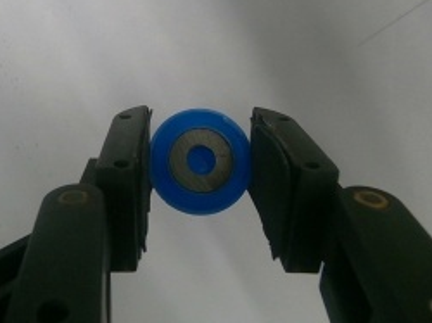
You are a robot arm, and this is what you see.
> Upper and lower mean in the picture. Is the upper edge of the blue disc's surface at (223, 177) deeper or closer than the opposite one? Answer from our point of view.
closer
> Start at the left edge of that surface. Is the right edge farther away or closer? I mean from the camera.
farther away
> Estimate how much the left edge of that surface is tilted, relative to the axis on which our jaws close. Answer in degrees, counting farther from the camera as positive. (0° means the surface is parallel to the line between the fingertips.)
0
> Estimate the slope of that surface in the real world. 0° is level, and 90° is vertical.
8°
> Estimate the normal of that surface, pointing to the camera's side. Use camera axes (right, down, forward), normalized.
x=0.13, y=0.11, z=-0.99
